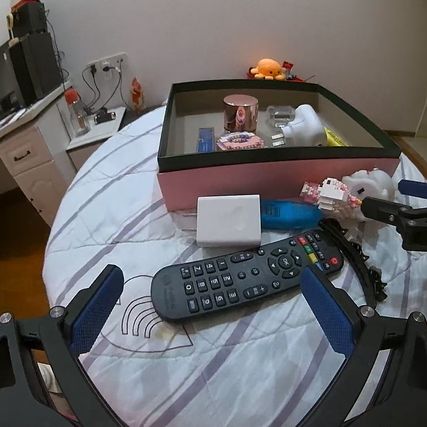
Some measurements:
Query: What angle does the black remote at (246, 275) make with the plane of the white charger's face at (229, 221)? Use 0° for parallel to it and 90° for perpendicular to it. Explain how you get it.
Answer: Ends: left (152, 302); right (336, 238)
Axis, right to left (right, down, forward): x=-0.95, y=0.24, z=-0.21
Other normal: x=-0.18, y=-0.07, z=-0.98
Result: 21°
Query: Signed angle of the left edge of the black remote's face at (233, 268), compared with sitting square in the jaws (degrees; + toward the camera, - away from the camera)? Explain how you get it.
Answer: Normal (right, down, forward): x=-0.01, y=-0.69, z=-0.73
Line between the fingertips: x=1.00, y=0.01, z=0.03
Result: -2
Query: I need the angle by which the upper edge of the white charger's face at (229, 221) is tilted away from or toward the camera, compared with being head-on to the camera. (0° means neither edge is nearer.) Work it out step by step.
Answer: Normal (right, down, forward): x=-0.18, y=-0.07, z=-0.98
Result: 2° away
